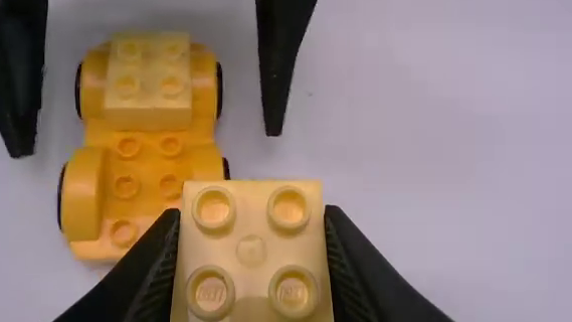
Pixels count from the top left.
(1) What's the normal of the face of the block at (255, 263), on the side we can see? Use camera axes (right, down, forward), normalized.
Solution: (0.08, -0.39, -0.92)
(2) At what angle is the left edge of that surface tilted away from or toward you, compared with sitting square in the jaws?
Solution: 1° toward me
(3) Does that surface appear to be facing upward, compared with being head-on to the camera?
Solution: Yes
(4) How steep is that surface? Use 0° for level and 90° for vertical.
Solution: 8°
